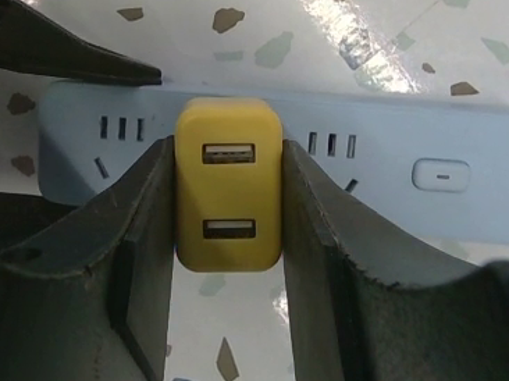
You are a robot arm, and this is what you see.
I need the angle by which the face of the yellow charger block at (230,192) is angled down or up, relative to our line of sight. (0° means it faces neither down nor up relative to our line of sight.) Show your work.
Normal (right, down, forward): [0.07, 0.24, -0.97]
Result: 14 degrees down
